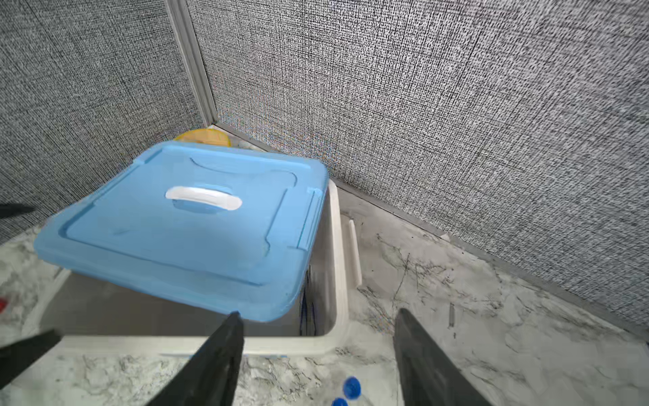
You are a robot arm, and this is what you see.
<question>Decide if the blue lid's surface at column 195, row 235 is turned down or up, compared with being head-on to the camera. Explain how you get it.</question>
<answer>Normal (right, down, forward): [0.02, -0.69, -0.72]
Result: Up</answer>
